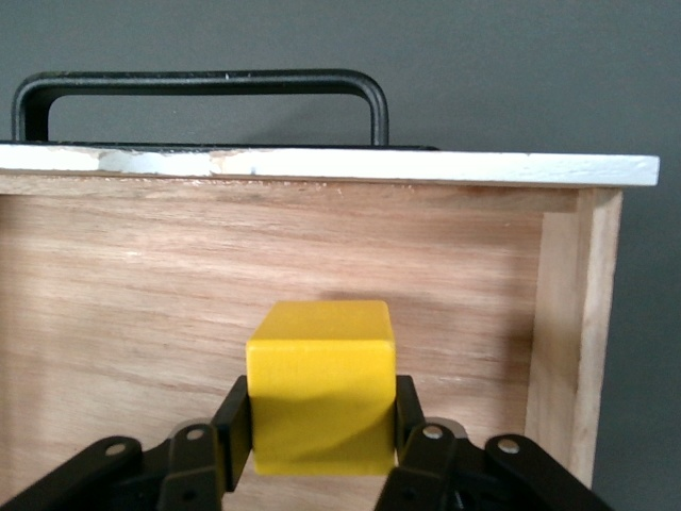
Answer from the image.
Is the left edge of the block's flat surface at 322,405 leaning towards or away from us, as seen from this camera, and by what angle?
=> away by 3 deg
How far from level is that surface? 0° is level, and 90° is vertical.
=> 8 deg
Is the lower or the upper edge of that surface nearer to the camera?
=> upper
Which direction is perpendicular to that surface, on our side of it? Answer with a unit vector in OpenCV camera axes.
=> x=-0.01, y=0.10, z=-0.99
